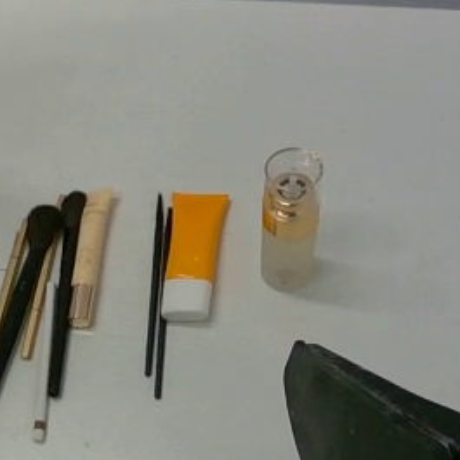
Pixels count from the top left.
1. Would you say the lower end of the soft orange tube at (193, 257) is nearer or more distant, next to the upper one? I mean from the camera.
nearer
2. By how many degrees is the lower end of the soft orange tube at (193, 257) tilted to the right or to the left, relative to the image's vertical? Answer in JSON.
{"direction": "left", "degrees": 8}
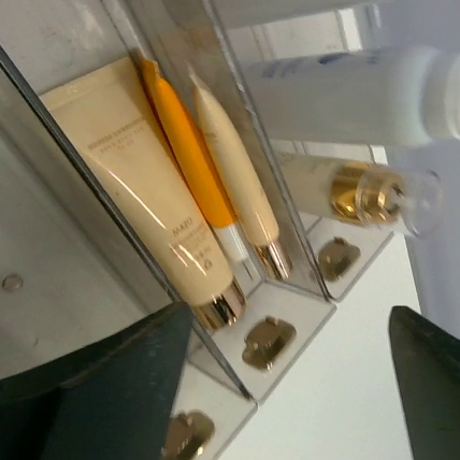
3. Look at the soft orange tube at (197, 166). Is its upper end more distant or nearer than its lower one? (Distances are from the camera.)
nearer
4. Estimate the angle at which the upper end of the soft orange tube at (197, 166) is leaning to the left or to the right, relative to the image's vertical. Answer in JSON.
{"direction": "left", "degrees": 25}
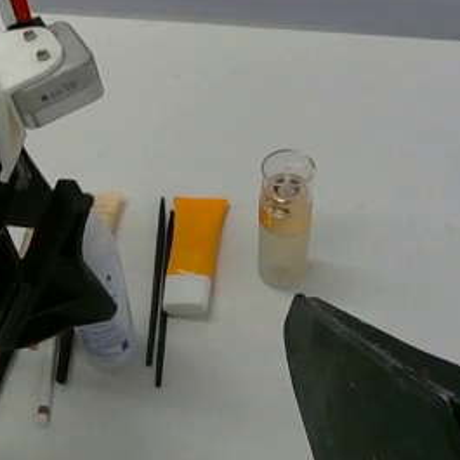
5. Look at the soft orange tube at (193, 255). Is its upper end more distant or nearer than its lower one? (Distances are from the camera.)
more distant
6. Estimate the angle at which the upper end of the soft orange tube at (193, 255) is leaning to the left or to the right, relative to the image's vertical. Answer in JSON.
{"direction": "right", "degrees": 9}
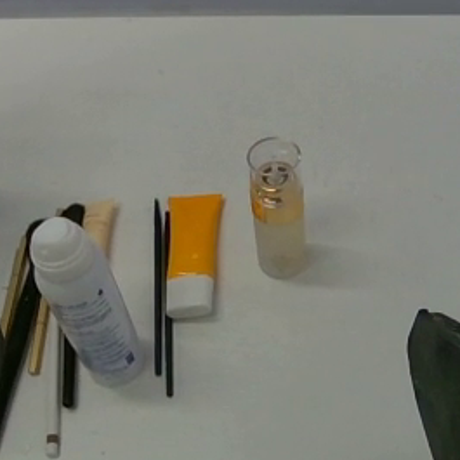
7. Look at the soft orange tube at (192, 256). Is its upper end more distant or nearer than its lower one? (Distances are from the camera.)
more distant
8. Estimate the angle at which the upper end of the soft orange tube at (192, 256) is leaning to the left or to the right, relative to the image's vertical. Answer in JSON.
{"direction": "right", "degrees": 3}
